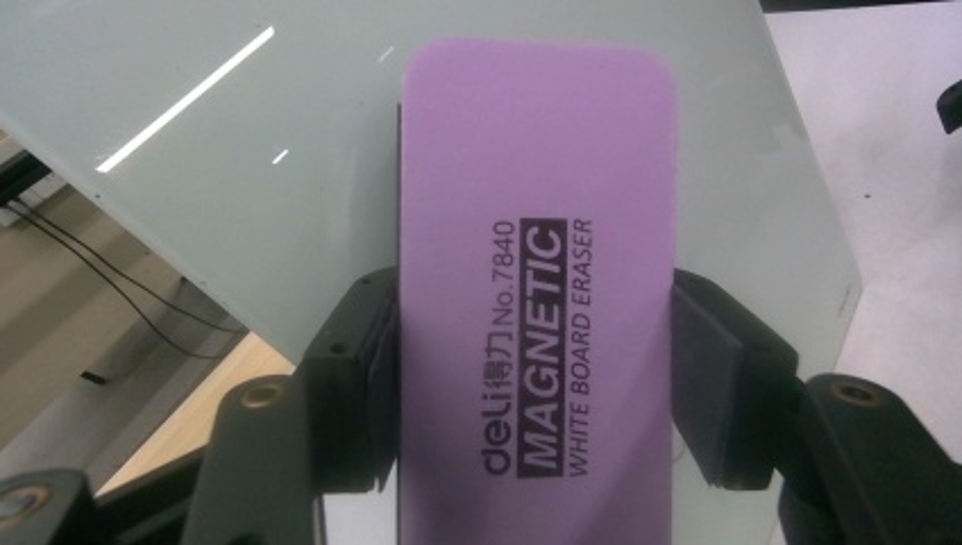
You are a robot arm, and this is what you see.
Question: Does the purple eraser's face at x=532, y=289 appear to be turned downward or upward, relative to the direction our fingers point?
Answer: up

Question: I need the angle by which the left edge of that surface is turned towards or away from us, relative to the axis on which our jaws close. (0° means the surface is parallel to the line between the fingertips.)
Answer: towards by 6 degrees

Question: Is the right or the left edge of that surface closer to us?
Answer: left

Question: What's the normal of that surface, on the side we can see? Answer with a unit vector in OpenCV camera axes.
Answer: x=0.10, y=-0.03, z=-0.99

